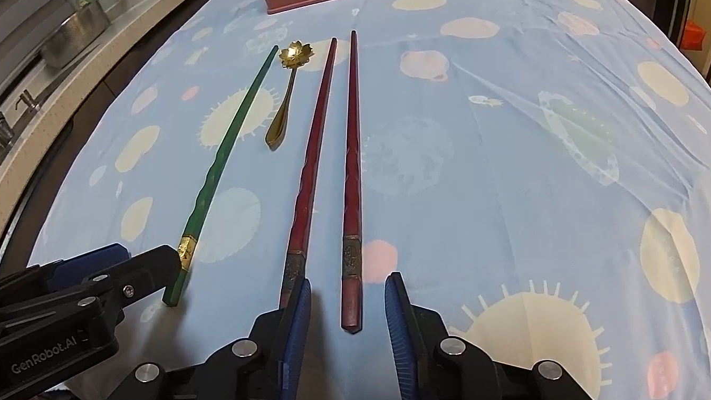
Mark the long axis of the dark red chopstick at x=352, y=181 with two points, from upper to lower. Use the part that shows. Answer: x=353, y=30 and x=351, y=333
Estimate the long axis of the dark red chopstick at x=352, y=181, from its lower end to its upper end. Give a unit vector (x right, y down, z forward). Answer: (0.00, -0.81, 0.59)
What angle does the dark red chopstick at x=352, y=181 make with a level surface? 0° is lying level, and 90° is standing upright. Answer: 1°
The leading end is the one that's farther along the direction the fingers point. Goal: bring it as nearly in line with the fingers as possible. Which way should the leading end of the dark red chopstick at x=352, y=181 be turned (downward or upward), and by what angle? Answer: turn it down by 40°
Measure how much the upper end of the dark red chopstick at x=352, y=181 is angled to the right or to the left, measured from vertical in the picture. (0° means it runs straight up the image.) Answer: 0°
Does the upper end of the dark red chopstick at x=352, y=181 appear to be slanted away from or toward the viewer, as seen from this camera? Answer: away
